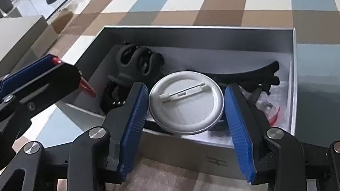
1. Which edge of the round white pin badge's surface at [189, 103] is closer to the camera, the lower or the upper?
lower
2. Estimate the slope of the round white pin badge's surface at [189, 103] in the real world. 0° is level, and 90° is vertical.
14 deg
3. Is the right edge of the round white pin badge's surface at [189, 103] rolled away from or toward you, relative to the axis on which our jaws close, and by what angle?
3 deg toward
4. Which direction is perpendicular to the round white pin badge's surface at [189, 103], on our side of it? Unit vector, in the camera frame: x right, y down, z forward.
(-0.11, -0.44, -0.89)
